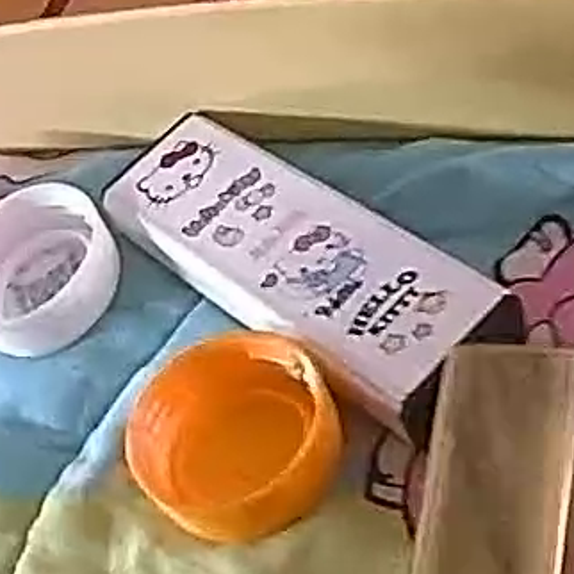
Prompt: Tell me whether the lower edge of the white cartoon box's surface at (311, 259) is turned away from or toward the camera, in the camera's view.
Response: toward

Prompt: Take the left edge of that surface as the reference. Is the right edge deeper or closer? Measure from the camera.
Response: closer

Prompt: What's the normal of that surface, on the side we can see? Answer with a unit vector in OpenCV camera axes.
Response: (-0.30, -0.61, -0.74)

